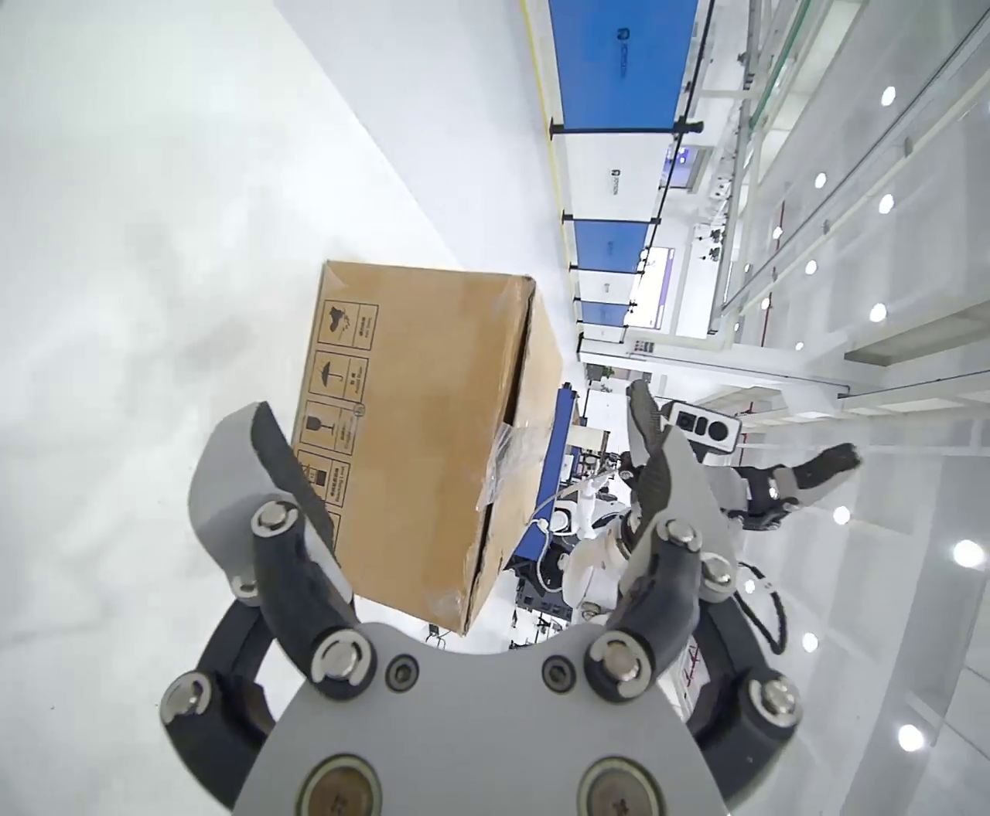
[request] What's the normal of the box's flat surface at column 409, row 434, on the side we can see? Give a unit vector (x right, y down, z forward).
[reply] [-0.23, -0.02, -0.97]
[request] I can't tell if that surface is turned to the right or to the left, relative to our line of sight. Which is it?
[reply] Left.
